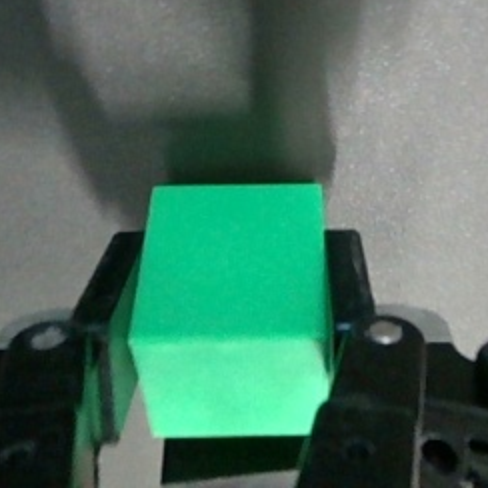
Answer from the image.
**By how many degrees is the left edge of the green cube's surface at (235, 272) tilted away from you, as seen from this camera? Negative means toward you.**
7

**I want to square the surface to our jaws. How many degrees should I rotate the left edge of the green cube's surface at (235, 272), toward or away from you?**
turn it 2° toward me

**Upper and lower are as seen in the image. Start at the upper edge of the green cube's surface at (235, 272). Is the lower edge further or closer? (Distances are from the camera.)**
closer

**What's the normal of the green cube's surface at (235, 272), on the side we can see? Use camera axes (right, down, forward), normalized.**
[-0.08, -0.64, -0.76]

